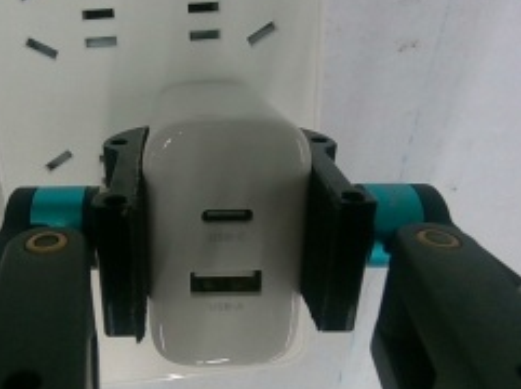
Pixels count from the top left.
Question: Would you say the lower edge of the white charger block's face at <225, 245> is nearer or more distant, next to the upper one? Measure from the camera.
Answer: more distant

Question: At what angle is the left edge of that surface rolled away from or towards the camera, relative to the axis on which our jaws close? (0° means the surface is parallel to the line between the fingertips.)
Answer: away by 1°

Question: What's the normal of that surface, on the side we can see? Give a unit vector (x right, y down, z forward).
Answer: (0.16, 0.31, -0.94)

